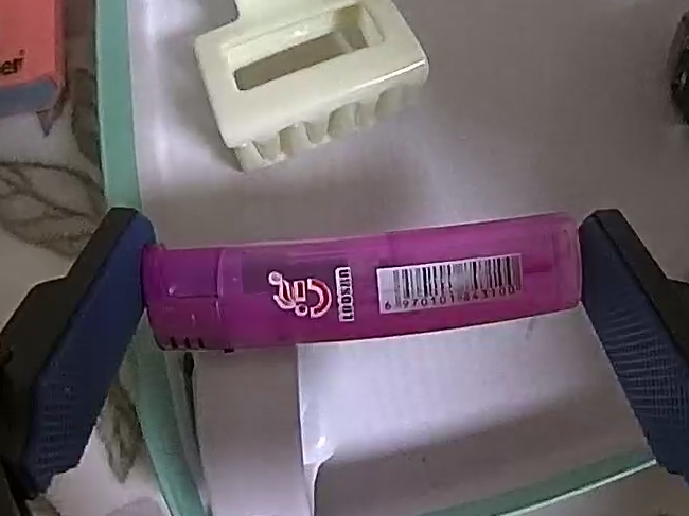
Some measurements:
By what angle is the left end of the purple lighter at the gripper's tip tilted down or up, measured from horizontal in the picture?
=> 7 deg down
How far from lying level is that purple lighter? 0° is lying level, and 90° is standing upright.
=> 2 deg
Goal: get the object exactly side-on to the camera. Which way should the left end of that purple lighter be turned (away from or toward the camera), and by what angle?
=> Turn it 1 deg away from the camera
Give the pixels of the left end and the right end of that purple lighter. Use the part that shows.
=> (144, 308) and (580, 252)
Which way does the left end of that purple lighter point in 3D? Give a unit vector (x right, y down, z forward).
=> (-0.99, 0.12, 0.00)
